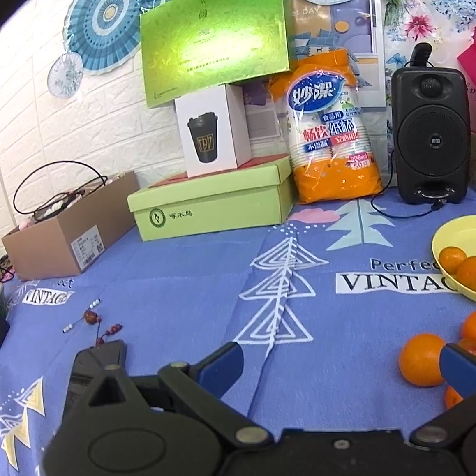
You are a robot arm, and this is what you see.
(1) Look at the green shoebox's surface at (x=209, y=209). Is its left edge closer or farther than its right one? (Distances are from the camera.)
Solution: Farther.
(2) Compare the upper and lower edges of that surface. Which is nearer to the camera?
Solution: The upper edge.
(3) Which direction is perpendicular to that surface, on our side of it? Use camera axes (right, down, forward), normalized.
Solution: [-0.29, 0.41, -0.86]
